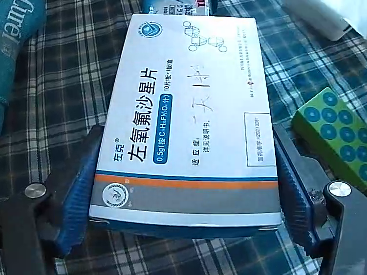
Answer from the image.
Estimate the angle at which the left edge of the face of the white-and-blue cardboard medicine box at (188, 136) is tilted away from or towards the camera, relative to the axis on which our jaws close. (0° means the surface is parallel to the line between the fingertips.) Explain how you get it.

Normal (right, down, forward): (0.02, -0.43, -0.90)
Line between the fingertips: (1.00, 0.01, -0.01)
Result: towards by 1 degree

